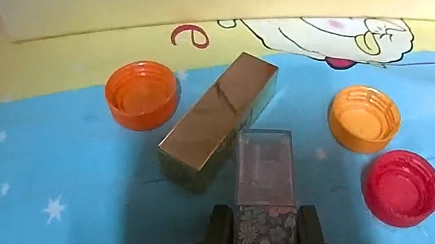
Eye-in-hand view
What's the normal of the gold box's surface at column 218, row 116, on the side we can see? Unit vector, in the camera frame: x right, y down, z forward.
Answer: x=0.04, y=-0.59, z=-0.81
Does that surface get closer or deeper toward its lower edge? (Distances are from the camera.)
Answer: Closer.
